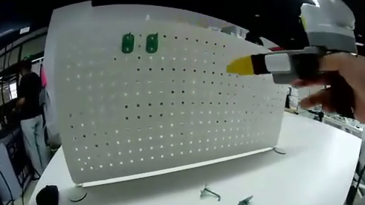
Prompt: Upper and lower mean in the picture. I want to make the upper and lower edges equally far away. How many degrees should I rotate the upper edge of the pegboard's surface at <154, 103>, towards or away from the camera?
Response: turn it 7 degrees away from the camera

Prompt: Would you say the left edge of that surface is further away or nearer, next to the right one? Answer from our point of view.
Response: nearer

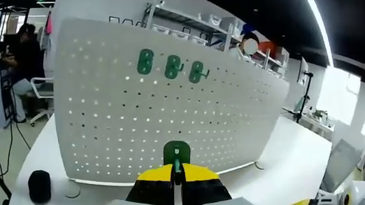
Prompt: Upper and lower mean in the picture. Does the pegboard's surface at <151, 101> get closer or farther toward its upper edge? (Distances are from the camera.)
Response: closer

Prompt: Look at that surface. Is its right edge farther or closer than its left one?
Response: farther

